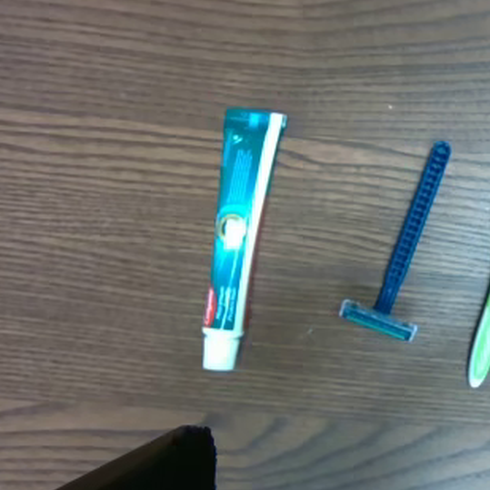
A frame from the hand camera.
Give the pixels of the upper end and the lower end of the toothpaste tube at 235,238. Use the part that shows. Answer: 255,107 and 216,369
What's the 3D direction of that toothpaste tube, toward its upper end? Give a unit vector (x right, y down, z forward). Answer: [0.14, -0.98, 0.11]
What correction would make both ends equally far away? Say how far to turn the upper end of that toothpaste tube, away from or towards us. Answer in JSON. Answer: {"turn": "towards", "degrees": 7}
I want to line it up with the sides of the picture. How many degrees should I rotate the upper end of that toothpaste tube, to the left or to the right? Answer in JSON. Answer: {"turn": "left", "degrees": 8}
